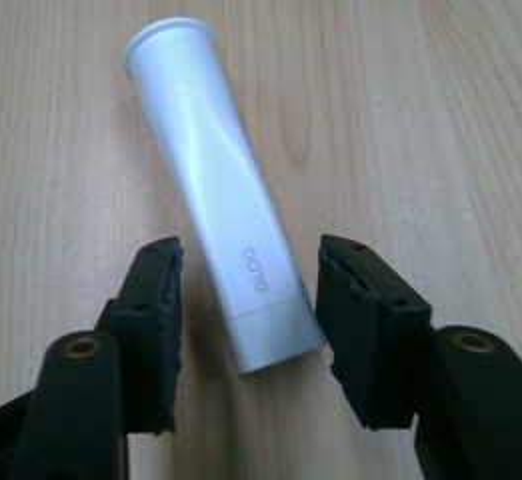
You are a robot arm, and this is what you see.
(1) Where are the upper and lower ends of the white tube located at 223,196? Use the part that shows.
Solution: 154,23 and 288,358
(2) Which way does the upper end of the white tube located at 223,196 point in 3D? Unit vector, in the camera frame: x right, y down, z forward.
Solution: (-0.37, -0.90, 0.22)
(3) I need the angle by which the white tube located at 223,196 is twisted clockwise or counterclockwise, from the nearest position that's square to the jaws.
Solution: CCW by 24 degrees.
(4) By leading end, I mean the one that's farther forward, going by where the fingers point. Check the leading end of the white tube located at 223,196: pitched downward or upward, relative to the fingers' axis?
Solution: Up.
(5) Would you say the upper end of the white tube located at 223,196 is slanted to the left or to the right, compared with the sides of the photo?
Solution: Left.
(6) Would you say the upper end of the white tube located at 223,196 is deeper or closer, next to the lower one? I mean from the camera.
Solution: Deeper.
